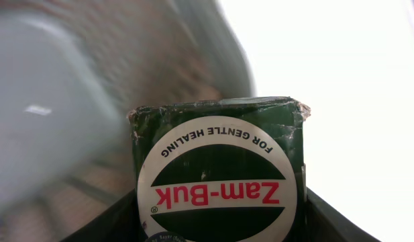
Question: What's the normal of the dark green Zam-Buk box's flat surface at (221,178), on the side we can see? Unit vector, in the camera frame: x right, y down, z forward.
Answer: x=-0.10, y=0.00, z=-0.99

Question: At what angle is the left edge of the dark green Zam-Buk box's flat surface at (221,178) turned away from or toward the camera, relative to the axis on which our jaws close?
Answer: Away by 4°

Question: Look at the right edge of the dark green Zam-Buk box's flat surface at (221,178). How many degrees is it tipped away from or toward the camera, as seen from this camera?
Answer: Toward by 2°

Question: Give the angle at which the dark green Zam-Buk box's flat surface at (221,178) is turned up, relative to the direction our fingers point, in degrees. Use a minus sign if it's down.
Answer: 26

